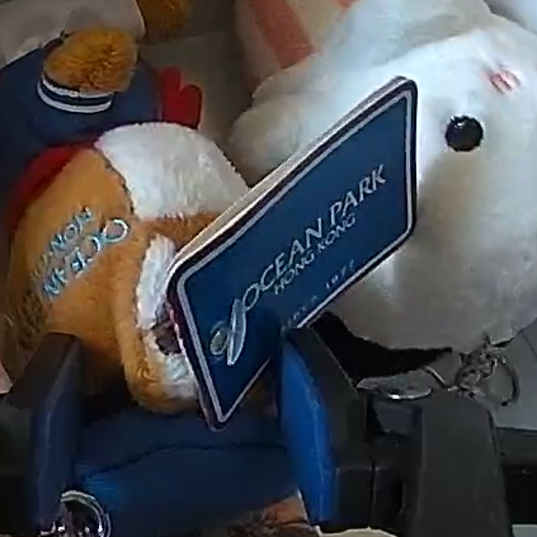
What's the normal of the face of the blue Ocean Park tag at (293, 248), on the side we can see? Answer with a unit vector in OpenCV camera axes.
[0.68, 0.21, -0.71]
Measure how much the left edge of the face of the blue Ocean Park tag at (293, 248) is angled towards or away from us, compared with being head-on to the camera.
towards us by 45 deg
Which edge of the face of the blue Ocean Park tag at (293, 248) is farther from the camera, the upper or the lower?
the lower edge
